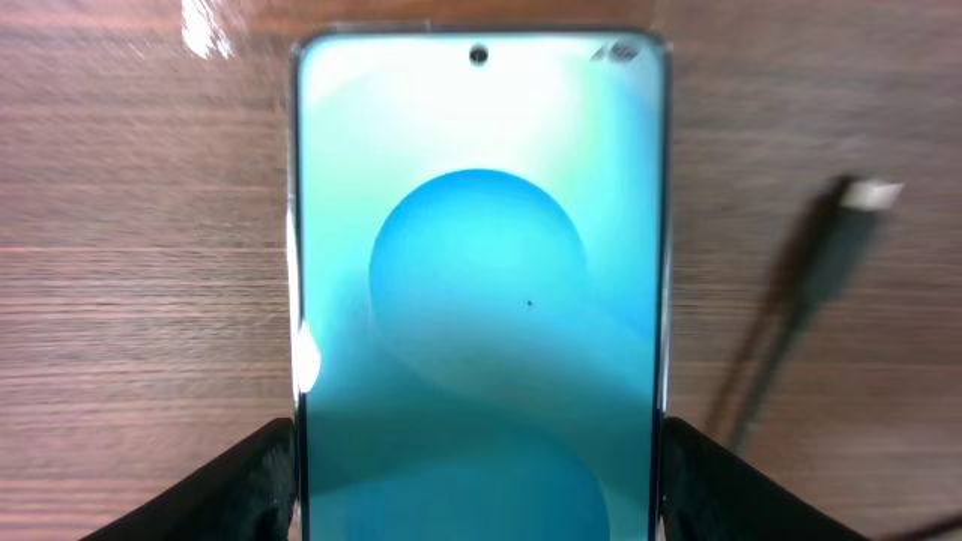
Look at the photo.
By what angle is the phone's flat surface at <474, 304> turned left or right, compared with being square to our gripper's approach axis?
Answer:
2° right
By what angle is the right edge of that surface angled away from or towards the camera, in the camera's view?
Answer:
1° away
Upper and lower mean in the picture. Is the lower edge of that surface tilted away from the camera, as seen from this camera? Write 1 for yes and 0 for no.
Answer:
1
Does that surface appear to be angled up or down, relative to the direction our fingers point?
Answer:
Up
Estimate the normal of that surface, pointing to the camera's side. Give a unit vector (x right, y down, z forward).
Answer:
x=0.03, y=0.15, z=-0.99
